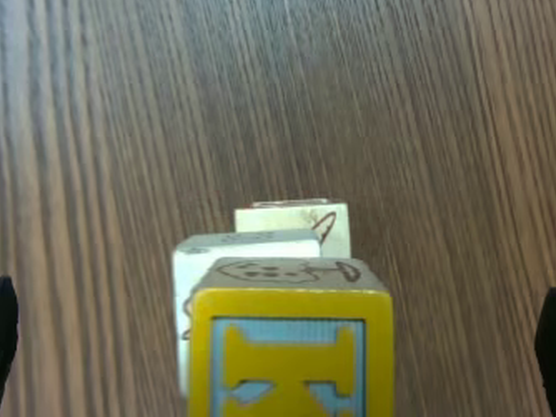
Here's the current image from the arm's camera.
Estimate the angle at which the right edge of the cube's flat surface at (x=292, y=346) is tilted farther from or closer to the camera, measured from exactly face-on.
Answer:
2° farther
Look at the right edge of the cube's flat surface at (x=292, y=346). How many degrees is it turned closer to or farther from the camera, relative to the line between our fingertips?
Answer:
0°
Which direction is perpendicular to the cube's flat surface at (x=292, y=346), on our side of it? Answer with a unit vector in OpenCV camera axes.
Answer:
x=0.00, y=0.07, z=-1.00
